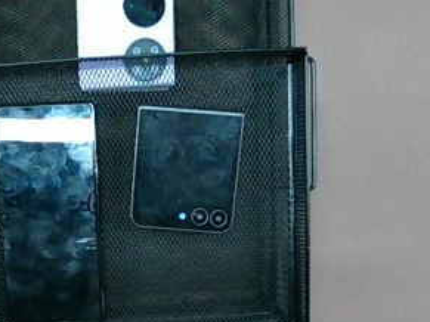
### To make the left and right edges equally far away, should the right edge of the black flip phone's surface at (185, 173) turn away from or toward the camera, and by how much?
Turn it 4° toward the camera.

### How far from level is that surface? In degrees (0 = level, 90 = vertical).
2°.

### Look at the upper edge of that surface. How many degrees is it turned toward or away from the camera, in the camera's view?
1° toward the camera.

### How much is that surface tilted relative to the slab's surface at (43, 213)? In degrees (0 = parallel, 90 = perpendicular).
0°.

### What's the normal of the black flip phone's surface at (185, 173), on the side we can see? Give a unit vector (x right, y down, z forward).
[0.11, 0.00, -0.99]

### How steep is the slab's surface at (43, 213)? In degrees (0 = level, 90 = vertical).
3°.

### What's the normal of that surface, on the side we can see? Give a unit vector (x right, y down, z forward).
[0.12, 0.00, -0.99]

